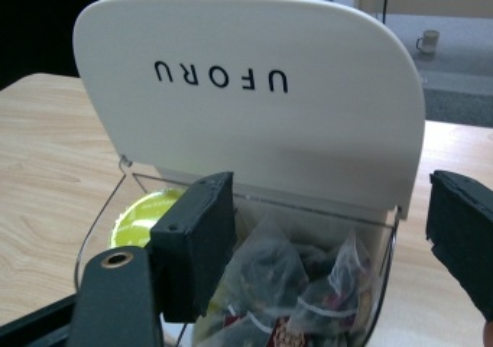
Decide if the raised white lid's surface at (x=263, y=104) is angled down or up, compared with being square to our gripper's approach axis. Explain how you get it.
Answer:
Normal (right, down, forward): [-0.42, 0.63, -0.65]
Fingers: [0.17, -0.31, 0.94]
Result: Down
